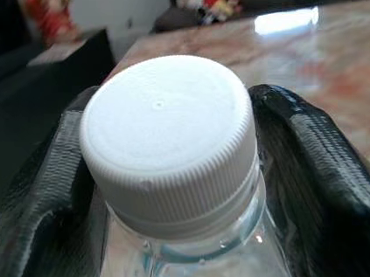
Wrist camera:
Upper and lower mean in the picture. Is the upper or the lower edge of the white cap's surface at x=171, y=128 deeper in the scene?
upper
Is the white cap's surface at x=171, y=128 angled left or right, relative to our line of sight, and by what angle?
left by 8 degrees
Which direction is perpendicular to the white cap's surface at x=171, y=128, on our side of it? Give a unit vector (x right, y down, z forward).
x=-0.07, y=-0.64, z=-0.77
